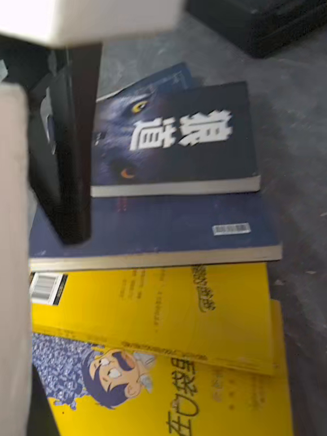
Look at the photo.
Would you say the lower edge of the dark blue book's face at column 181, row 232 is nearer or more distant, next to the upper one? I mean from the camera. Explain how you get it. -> Normal (right, down, forward): [-0.13, -0.69, -0.71]
Result: nearer
